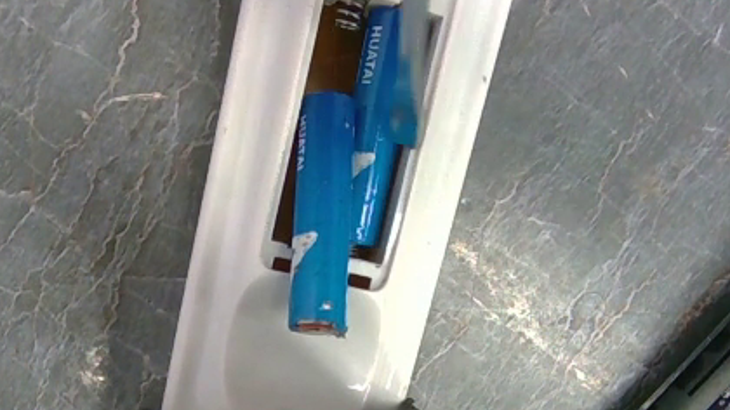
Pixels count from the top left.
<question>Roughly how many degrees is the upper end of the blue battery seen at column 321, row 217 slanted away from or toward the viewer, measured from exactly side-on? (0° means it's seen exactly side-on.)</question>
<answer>away by 10 degrees</answer>
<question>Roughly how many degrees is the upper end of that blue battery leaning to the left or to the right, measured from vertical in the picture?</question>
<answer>right by 1 degree</answer>
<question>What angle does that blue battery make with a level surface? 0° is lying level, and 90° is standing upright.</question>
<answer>11 degrees</answer>
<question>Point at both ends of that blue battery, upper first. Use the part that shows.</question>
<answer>column 323, row 92 and column 319, row 335</answer>
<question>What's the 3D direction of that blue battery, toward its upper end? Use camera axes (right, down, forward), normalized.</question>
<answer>[0.01, -0.98, 0.18]</answer>
